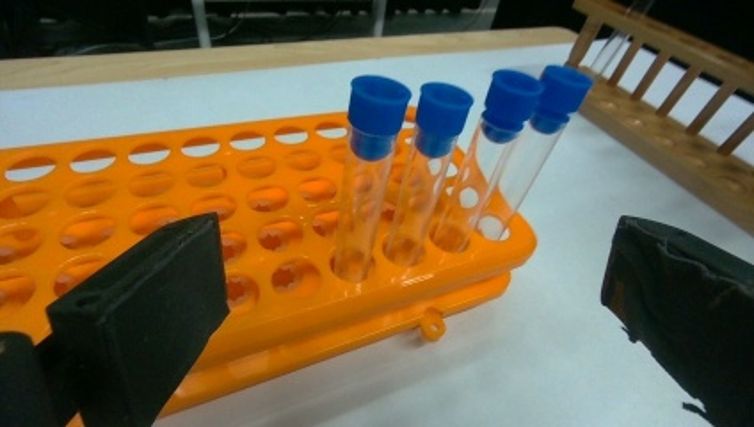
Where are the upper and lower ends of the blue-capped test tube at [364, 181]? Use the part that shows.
[383, 78] and [347, 280]

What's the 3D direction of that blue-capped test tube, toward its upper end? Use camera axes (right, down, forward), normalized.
[0.16, -0.70, -0.70]

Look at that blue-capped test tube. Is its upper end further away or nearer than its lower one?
nearer

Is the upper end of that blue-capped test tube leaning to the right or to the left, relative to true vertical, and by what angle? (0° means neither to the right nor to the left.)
1 degree right

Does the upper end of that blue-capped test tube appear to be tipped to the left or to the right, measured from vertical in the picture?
right

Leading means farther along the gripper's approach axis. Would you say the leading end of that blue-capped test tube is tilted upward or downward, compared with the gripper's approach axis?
down

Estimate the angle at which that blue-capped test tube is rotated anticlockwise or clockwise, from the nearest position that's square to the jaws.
10 degrees clockwise

